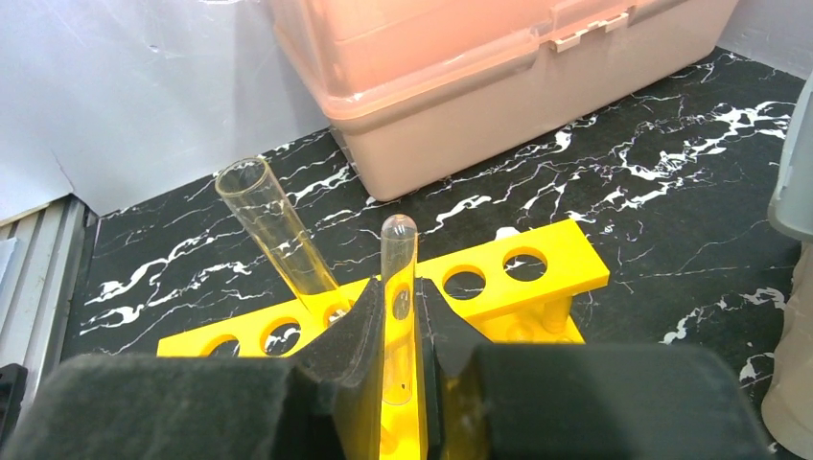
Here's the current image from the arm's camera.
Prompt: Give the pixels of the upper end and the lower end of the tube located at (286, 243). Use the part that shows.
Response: (233, 163) and (336, 319)

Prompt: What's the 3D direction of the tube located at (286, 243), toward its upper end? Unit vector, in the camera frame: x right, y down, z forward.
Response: (-0.16, -0.61, -0.78)

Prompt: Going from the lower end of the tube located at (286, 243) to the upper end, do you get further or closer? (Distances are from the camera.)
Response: Closer.

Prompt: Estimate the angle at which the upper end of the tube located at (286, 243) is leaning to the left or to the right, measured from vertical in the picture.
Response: Left by 33°.

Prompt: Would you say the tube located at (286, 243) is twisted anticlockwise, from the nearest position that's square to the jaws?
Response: Yes.

